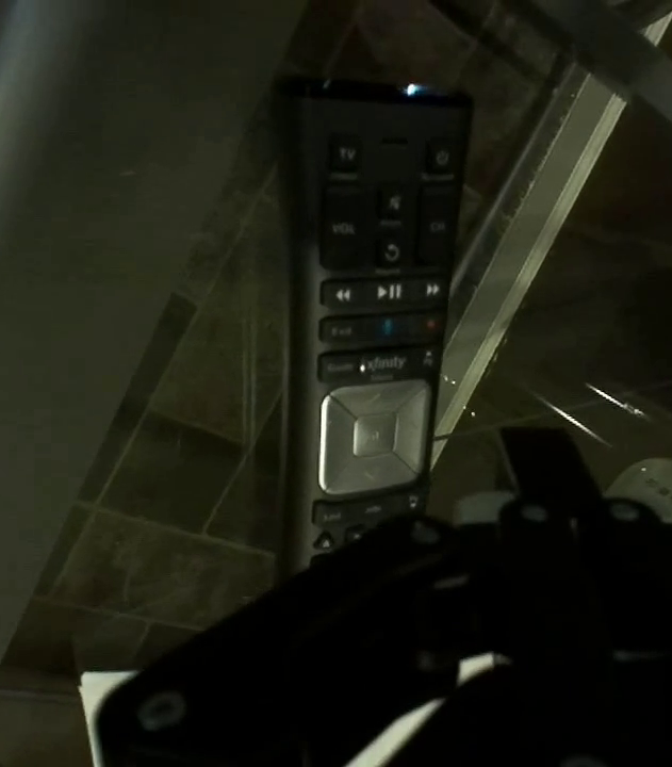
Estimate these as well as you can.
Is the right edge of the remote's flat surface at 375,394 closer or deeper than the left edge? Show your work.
Normal (right, down, forward): (0.31, 0.37, -0.88)
Result: Deeper.
